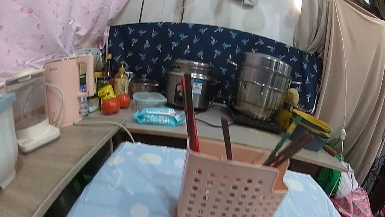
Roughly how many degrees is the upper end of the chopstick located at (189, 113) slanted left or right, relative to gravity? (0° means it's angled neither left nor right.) 16° left.
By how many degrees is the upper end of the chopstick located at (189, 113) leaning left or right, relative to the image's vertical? 7° left.
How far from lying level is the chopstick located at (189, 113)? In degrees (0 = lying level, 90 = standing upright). 74°.
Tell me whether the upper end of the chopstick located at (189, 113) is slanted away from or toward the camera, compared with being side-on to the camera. Toward.
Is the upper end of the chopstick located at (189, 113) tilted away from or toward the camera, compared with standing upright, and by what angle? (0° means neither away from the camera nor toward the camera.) 1° toward.
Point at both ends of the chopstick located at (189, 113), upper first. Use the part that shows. (185, 73) and (194, 152)
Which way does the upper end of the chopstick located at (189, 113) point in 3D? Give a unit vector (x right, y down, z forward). (-0.10, -0.96, -0.26)
